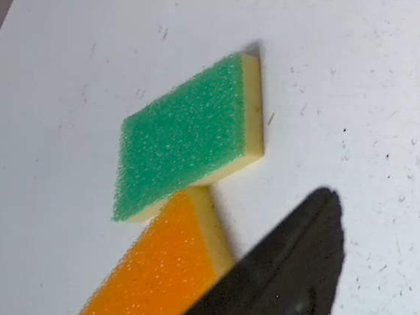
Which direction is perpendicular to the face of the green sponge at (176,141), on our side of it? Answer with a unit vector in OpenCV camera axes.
x=-0.81, y=-0.08, z=-0.58
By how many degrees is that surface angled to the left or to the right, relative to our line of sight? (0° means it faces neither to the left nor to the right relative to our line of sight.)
57° to the left
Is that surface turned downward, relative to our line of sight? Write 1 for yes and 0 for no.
0
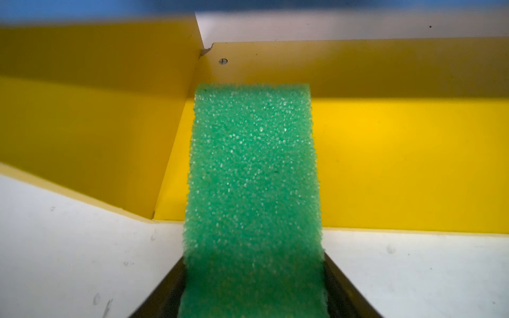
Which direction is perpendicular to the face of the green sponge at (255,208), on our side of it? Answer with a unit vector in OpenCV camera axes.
x=0.06, y=-0.29, z=-0.96
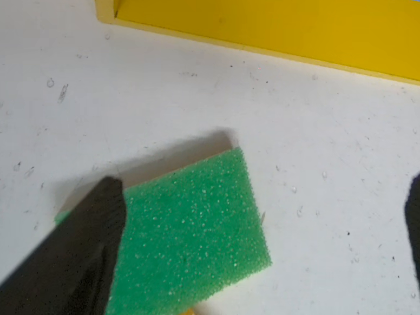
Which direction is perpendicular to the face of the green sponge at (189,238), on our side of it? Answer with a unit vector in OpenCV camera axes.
x=0.22, y=0.03, z=-0.98
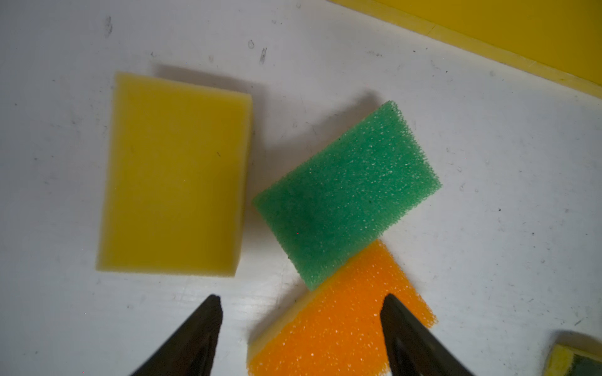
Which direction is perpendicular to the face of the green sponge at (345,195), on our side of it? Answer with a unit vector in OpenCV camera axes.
x=0.16, y=0.05, z=-0.99
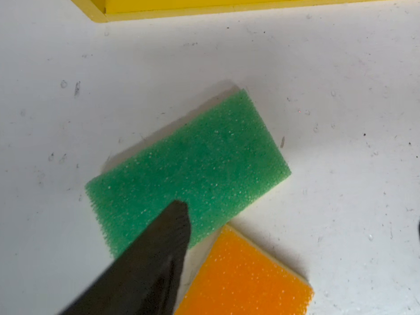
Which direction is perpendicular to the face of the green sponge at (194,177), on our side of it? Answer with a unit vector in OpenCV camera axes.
x=-0.09, y=-0.04, z=-0.99
